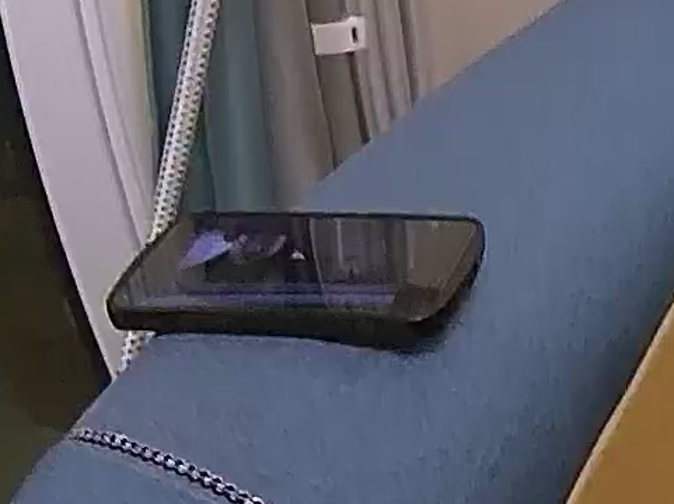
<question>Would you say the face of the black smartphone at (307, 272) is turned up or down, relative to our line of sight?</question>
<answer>Up</answer>
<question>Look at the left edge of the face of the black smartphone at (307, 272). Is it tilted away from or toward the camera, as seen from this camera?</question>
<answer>Away</answer>
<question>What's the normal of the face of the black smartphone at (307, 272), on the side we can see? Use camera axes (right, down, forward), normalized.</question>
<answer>x=-0.17, y=-0.84, z=-0.51</answer>
